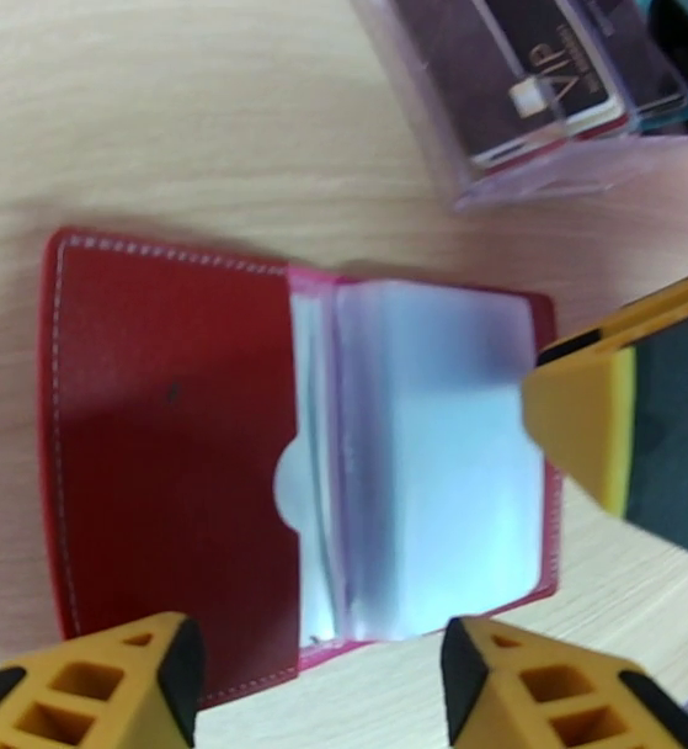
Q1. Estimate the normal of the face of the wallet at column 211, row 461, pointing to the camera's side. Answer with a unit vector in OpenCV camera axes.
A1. [0.64, -0.05, -0.77]

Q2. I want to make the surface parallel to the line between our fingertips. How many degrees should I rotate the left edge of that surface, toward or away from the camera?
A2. turn it away from the camera by 36°

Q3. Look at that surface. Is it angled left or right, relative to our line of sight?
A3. right

